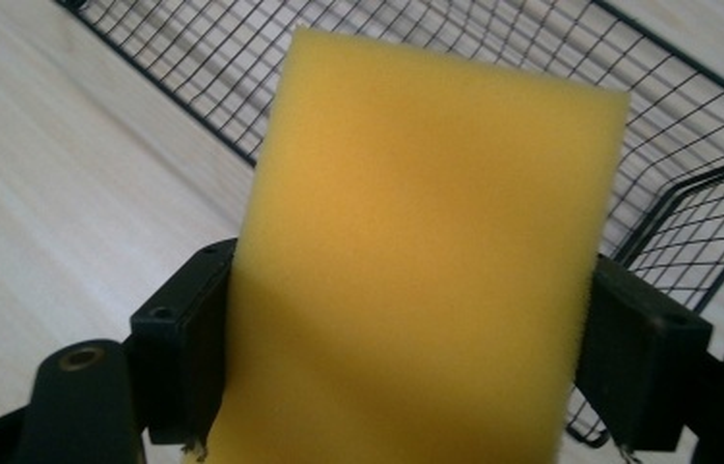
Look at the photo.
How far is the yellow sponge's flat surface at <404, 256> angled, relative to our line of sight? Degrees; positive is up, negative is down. -4
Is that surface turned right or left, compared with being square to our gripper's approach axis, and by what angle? 5 deg left
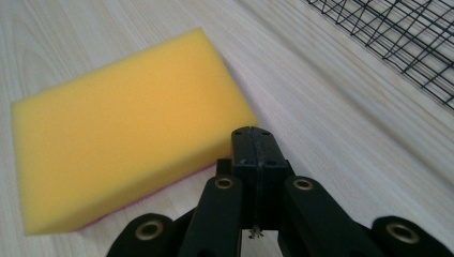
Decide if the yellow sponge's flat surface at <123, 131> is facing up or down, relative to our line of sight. up
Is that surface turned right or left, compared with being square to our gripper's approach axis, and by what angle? 6 deg left
